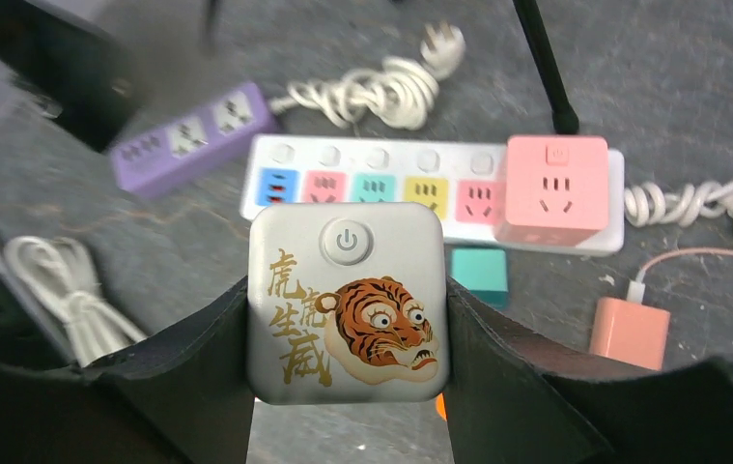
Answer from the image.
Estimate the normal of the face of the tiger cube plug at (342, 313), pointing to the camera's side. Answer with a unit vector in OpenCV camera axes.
(0.03, -0.22, -0.97)
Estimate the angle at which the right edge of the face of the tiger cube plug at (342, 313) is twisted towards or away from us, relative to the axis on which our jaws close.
0 deg.
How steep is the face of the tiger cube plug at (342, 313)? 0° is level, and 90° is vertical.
11 deg.
